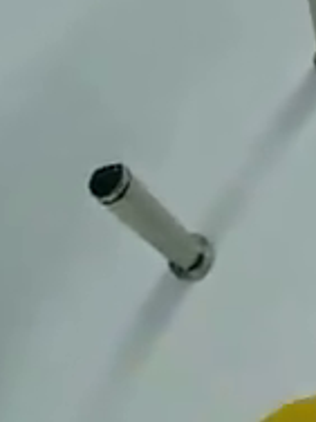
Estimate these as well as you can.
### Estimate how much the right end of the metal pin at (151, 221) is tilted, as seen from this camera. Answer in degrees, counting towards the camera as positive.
-55

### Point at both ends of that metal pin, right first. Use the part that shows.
(207, 271) and (97, 169)

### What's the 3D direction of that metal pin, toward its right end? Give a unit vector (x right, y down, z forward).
(0.44, 0.41, 0.80)

